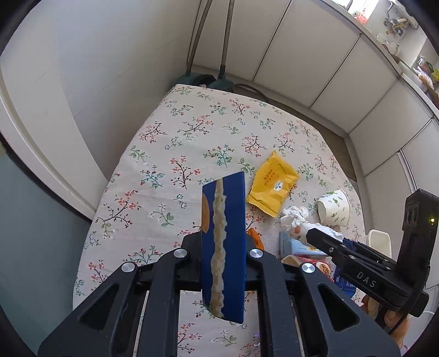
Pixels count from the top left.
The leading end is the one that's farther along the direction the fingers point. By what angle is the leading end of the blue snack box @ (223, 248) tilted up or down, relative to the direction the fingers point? up by 53 deg
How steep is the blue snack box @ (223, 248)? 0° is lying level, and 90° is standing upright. 6 deg
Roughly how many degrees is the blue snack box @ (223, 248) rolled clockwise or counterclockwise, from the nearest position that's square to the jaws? 0 deg
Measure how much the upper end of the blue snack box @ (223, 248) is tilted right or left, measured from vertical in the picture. 0 deg
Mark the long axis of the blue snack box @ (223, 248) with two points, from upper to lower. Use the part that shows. (223, 171) and (223, 323)
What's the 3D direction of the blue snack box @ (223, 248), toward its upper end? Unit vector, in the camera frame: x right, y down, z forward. [0.00, -0.92, 0.38]
